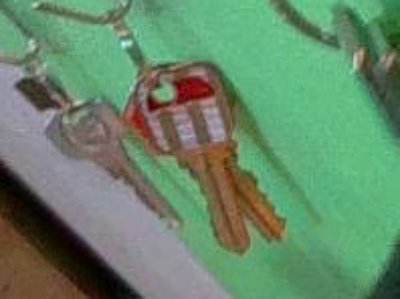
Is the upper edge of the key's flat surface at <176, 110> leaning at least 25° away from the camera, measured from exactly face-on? no
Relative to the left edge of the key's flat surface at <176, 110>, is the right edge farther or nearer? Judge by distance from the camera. nearer
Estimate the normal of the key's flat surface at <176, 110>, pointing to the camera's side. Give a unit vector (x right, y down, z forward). x=-0.22, y=0.29, z=-0.93
